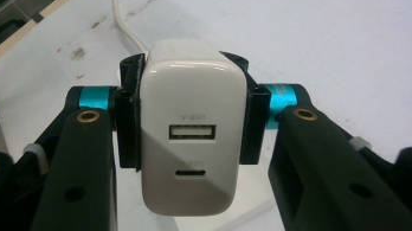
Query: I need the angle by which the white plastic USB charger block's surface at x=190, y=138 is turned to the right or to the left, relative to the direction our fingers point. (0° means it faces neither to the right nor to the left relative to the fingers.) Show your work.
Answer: Normal (right, down, forward): x=0.15, y=0.37, z=-0.92
Fingers: x=-0.17, y=-0.40, z=0.90
Result: To the left by 1°.
